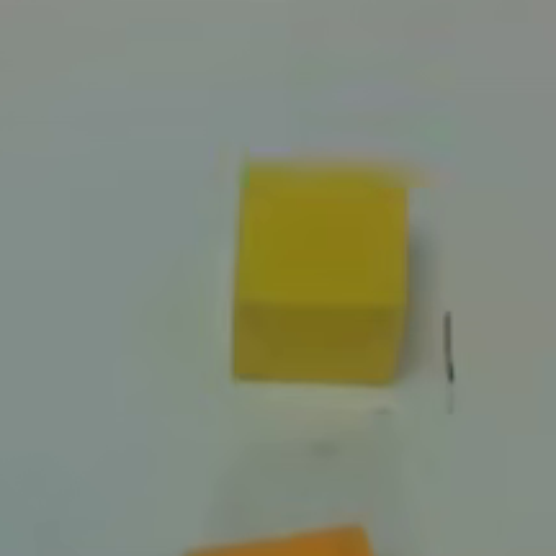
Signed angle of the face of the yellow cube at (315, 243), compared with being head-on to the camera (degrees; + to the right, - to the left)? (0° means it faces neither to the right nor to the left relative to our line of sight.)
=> 5
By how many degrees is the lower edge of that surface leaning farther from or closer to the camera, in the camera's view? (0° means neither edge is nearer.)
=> Closer by 35 degrees
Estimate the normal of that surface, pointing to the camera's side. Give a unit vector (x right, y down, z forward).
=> x=0.05, y=-0.55, z=-0.83
